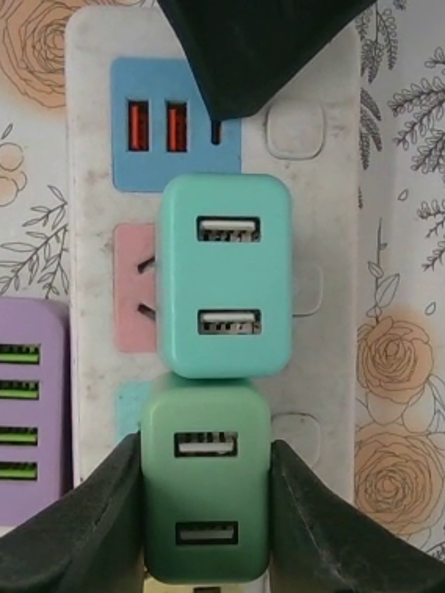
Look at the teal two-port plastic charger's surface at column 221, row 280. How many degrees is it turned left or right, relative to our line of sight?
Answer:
7° right
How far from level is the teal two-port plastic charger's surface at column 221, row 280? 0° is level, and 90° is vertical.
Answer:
1°
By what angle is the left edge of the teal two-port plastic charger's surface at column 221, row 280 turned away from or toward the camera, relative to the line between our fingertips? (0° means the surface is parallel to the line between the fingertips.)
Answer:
6° toward the camera
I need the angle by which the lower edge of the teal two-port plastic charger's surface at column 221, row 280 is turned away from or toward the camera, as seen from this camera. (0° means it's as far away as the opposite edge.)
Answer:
4° toward the camera
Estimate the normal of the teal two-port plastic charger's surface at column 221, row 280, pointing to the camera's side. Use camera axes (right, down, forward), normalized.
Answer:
(0.11, -0.05, -0.99)
